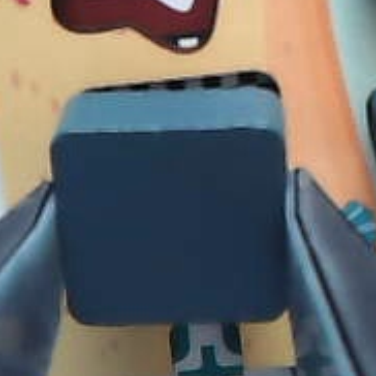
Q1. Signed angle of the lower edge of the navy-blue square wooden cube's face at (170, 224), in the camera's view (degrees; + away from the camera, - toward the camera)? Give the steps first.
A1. Normal (right, down, forward): (-0.07, 0.43, -0.90)
Result: 28

